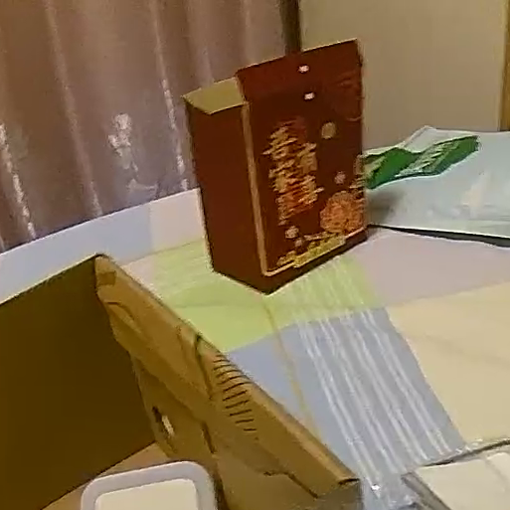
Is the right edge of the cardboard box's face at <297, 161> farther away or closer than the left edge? farther away
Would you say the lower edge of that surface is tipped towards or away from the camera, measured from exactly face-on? away
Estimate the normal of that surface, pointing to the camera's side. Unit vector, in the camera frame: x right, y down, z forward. x=0.62, y=0.26, z=-0.74
